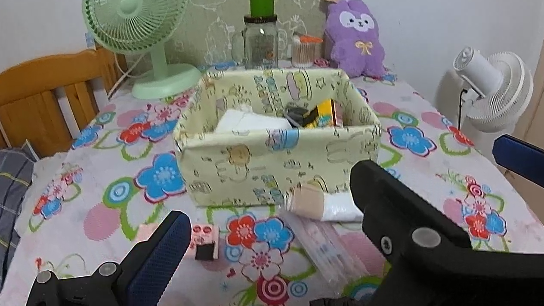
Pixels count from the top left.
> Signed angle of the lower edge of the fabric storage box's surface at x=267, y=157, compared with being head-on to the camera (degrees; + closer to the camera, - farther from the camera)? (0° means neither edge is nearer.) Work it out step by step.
Normal (right, down, forward): (0.07, 0.62, -0.78)
Result: -40
